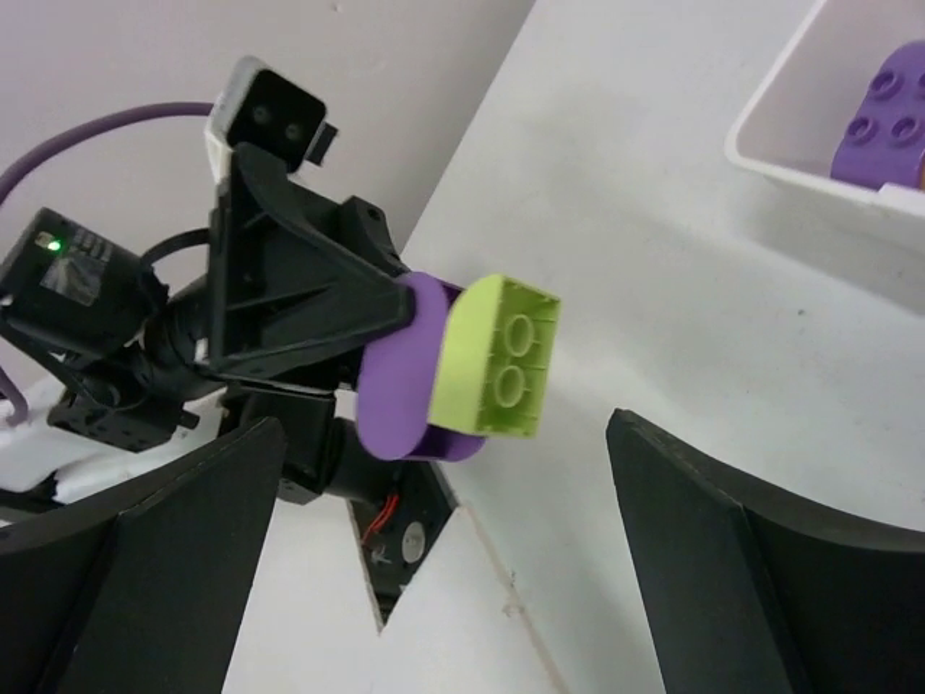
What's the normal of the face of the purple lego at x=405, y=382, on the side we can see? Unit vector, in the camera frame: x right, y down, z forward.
x=-0.69, y=-0.16, z=-0.71
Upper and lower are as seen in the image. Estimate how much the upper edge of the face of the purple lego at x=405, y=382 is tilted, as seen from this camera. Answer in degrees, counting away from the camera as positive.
10
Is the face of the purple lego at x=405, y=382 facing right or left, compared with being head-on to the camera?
left
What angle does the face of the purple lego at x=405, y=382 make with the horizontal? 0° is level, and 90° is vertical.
18°
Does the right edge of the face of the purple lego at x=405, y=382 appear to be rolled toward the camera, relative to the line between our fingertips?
yes
